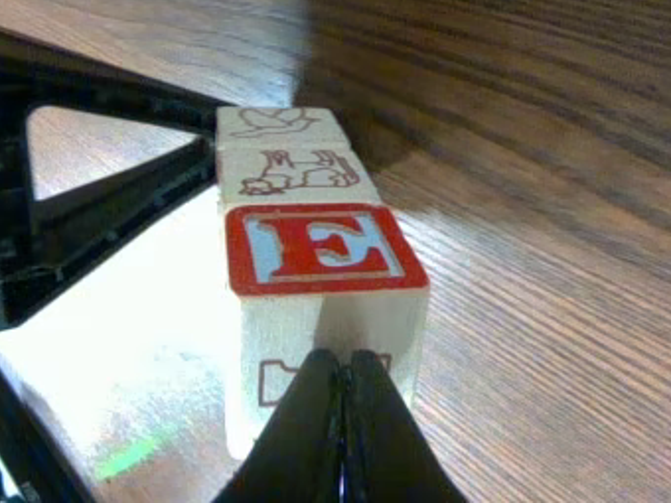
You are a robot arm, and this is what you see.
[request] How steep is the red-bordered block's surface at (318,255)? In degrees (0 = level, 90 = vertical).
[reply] 87°.
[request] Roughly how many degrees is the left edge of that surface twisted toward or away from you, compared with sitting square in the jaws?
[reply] Toward by 3°.
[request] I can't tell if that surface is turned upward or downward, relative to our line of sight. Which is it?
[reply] Up.
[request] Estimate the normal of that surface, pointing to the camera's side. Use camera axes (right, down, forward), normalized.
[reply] [0.05, -0.85, -0.52]
